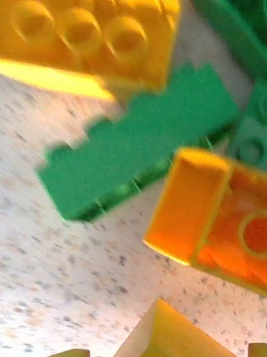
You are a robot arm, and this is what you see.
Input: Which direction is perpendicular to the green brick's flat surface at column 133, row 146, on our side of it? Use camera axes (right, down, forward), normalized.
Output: (-0.12, -0.10, -0.99)
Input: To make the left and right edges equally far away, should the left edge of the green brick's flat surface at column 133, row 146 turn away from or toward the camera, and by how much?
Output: turn it toward the camera by 7°
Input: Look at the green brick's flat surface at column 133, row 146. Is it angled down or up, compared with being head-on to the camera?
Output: up
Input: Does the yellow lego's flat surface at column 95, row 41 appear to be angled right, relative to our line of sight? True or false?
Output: false
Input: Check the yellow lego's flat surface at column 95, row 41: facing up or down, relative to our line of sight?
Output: up
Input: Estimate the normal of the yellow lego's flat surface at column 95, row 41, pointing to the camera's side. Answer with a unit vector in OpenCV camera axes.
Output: (-0.13, -0.14, -0.98)
